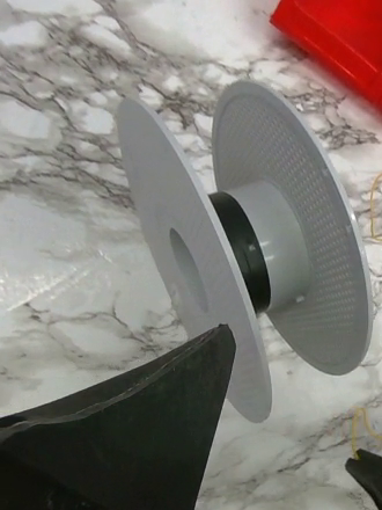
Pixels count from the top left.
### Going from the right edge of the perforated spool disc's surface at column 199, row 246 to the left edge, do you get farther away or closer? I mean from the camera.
farther away

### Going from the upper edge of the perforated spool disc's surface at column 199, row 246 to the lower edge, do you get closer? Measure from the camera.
no

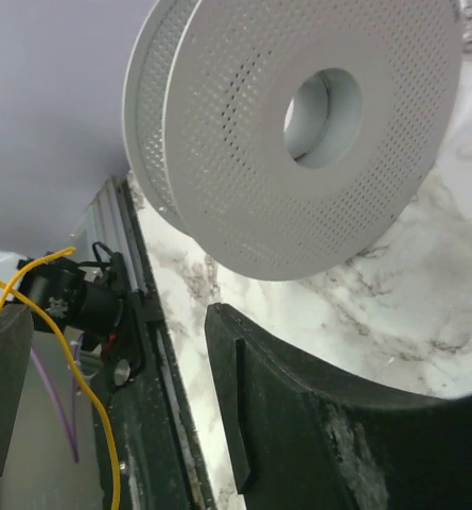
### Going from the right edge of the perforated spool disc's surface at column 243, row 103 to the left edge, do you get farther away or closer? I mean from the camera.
closer

